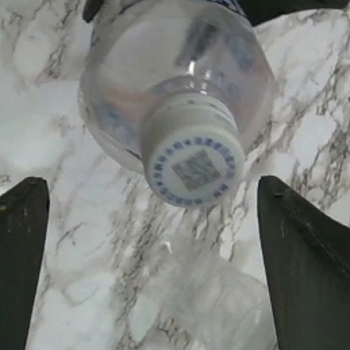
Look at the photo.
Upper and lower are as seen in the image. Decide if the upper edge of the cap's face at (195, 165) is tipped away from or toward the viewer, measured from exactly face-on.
Toward.
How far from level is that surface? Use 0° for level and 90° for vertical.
32°.
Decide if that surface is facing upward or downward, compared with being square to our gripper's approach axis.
Up.
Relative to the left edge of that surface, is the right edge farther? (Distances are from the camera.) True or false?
True.
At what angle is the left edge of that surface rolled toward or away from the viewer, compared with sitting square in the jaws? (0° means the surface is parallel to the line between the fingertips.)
Toward by 5°.
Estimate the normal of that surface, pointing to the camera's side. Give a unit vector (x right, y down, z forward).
(0.10, 0.63, -0.77)
